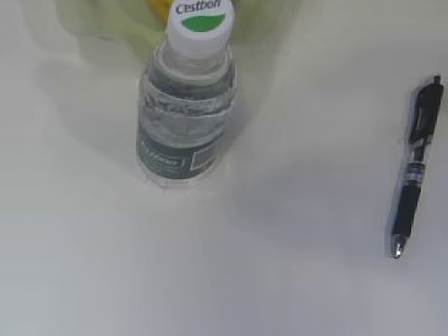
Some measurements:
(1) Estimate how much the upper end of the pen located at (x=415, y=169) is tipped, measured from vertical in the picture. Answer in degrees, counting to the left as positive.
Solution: -12
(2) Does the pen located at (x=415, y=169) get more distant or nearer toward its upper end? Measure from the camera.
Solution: More distant.
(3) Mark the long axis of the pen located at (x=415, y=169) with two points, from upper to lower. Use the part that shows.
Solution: (x=434, y=76) and (x=396, y=258)
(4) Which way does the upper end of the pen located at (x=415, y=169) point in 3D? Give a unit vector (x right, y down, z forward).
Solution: x=0.23, y=-0.87, z=0.42
